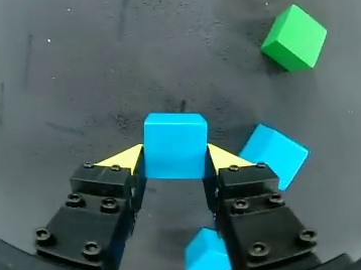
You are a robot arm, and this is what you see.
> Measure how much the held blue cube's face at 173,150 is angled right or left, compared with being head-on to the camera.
0 deg.
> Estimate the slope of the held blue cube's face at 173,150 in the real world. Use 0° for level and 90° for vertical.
6 deg.
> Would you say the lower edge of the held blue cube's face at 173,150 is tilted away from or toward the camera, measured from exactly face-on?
Away.
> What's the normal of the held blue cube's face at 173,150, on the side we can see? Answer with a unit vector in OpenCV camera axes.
[0.03, 0.31, -0.95]
